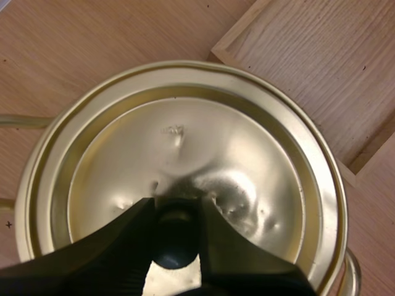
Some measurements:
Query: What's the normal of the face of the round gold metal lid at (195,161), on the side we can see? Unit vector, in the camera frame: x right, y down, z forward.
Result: x=-0.02, y=0.10, z=-0.99
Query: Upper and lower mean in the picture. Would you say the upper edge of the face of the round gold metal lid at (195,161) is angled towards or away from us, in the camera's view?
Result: Towards.
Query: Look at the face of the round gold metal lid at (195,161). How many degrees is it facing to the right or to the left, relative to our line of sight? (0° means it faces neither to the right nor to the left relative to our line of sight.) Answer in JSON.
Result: {"direction": "left", "degrees": 2}
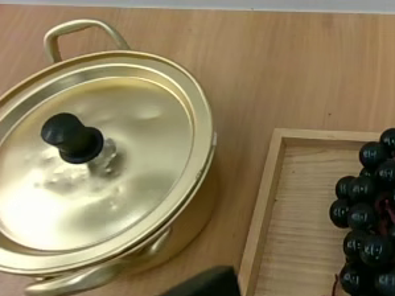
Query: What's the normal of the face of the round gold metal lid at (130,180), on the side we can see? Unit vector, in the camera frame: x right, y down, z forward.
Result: x=-0.34, y=-0.51, z=-0.79
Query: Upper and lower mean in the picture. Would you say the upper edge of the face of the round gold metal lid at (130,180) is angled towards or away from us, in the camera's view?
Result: Away.
